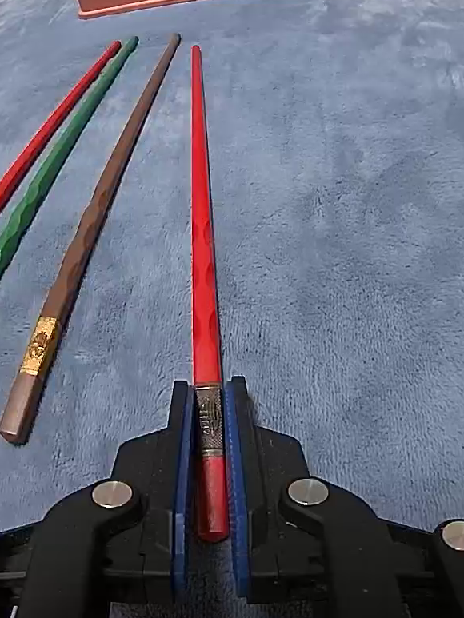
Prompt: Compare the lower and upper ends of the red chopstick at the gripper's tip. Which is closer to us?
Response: The lower end.

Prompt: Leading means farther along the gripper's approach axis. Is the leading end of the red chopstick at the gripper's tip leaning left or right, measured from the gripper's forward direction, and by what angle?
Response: Left by 3°.

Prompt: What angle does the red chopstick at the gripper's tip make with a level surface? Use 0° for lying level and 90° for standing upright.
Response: 2°.

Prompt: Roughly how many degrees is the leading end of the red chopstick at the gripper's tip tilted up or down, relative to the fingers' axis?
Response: Up by 34°.

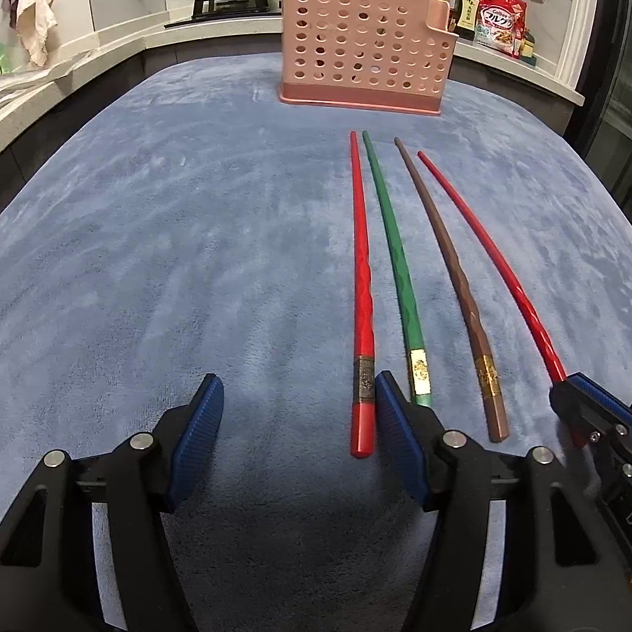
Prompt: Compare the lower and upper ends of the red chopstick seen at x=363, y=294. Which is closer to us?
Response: The lower end.

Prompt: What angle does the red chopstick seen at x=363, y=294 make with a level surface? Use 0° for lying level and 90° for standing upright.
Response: 1°.

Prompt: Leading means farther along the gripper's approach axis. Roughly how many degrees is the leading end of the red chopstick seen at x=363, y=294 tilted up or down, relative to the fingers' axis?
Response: Up by 38°.

